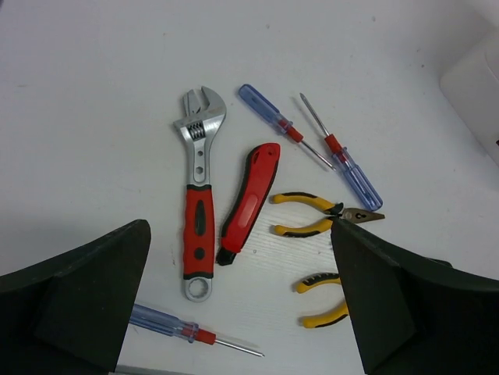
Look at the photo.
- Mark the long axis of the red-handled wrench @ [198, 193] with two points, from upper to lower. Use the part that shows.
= [200, 86] and [198, 301]
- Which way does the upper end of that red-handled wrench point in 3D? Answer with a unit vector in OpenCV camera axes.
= x=-0.02, y=-0.98, z=0.18
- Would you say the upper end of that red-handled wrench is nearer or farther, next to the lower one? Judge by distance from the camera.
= farther
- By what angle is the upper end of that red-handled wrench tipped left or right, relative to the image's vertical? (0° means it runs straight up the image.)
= 0 deg
